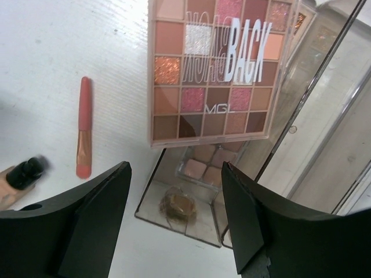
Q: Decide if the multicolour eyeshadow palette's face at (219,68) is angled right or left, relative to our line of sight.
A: Right.
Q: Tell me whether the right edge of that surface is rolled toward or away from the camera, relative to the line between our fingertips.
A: Away.
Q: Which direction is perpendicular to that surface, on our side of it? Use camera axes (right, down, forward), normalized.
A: x=0.29, y=0.39, z=-0.88
